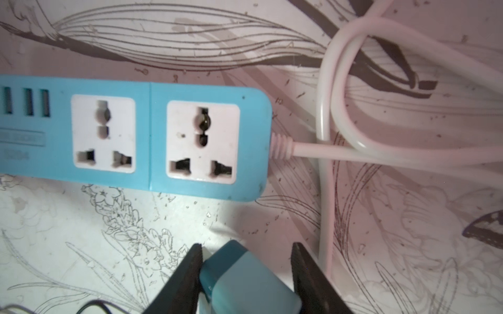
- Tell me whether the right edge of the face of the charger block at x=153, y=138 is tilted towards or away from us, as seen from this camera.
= towards
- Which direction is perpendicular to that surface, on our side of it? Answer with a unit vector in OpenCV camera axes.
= (-0.08, 0.12, -0.99)
